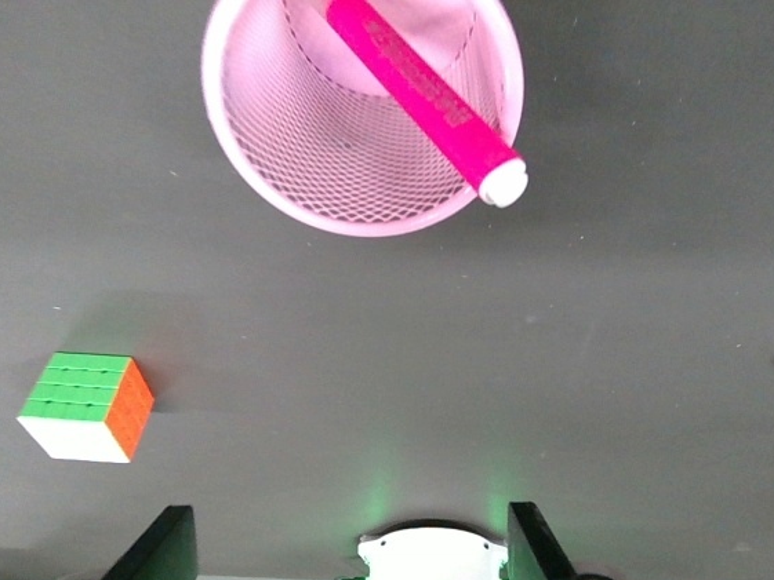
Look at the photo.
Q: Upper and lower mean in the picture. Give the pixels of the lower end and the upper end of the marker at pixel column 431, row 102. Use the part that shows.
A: column 521, row 195 and column 332, row 0
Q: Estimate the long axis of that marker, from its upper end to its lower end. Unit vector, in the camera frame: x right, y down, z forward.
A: x=0.48, y=0.70, z=-0.53
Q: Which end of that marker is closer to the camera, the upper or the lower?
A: Lower.
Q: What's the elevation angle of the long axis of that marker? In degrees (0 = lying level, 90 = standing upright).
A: 58°.
